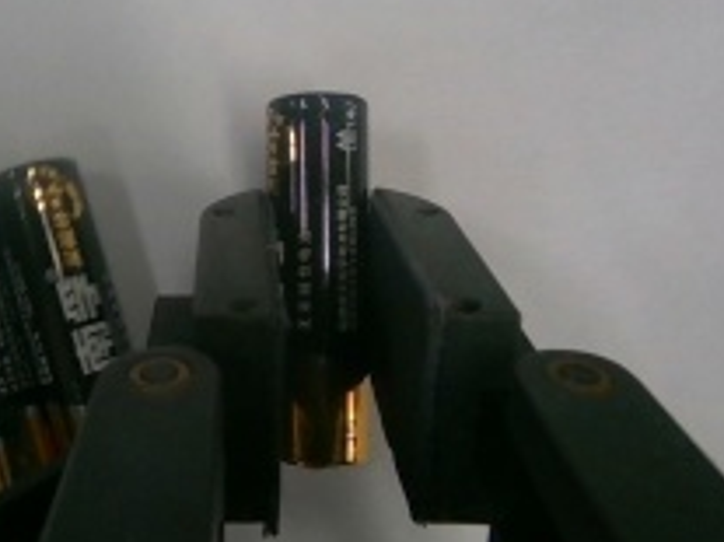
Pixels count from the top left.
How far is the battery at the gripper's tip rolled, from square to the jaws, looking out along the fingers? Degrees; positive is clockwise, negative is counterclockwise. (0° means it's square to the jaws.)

-4

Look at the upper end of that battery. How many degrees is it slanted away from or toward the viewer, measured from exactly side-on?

3° toward

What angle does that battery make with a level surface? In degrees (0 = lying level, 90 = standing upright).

4°

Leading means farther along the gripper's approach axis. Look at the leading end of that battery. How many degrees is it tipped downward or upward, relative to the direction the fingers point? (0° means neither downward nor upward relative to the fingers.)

71° up

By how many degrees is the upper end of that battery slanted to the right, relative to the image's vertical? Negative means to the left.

-3

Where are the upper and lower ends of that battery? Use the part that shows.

(309, 92) and (332, 466)

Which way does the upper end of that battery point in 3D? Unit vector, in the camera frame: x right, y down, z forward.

[-0.06, -1.00, -0.05]

